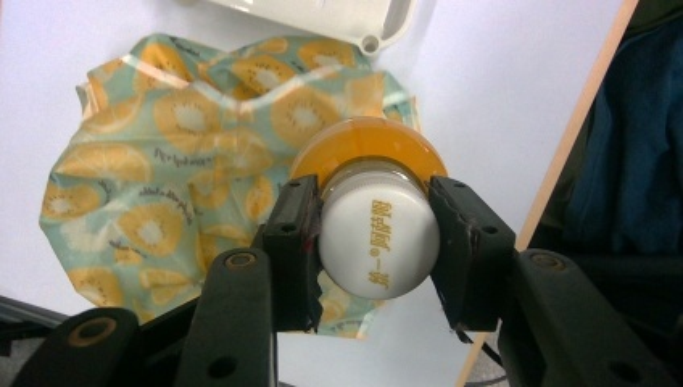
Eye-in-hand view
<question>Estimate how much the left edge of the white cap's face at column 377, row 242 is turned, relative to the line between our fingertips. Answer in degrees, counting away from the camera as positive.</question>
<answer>0</answer>
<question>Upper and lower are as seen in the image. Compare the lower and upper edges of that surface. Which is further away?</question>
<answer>lower</answer>
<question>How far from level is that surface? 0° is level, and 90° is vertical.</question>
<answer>3 degrees</answer>
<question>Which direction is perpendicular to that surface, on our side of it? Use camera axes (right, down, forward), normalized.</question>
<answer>x=-0.01, y=0.20, z=-0.98</answer>
